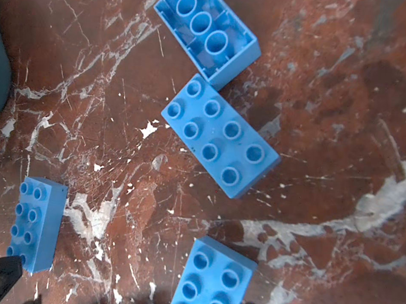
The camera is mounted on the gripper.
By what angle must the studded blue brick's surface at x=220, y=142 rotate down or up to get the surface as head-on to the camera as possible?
Turn it down by 9°.
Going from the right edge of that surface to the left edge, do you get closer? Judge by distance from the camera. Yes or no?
No.
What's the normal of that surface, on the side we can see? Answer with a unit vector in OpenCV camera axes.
(-0.31, -0.13, -0.94)
